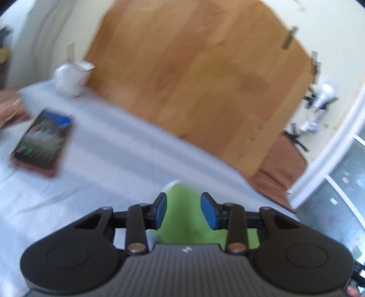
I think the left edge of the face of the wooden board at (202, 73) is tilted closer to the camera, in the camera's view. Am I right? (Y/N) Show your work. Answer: Normal (right, down, forward): x=0.08, y=0.51, z=-0.85
Result: Y
